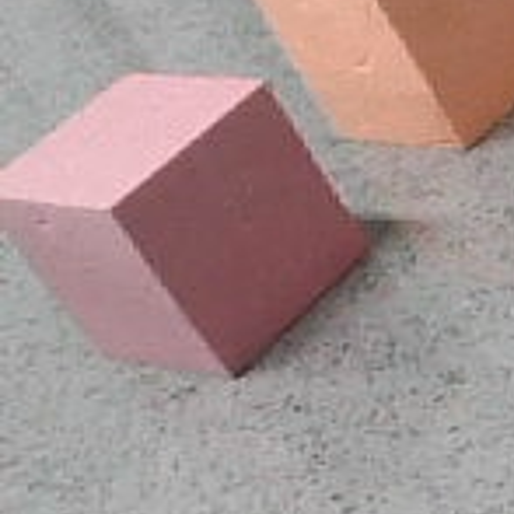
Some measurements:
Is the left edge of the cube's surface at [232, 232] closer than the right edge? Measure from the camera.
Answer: yep
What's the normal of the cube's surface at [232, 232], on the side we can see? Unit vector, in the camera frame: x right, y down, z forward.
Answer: x=0.57, y=0.10, z=-0.82
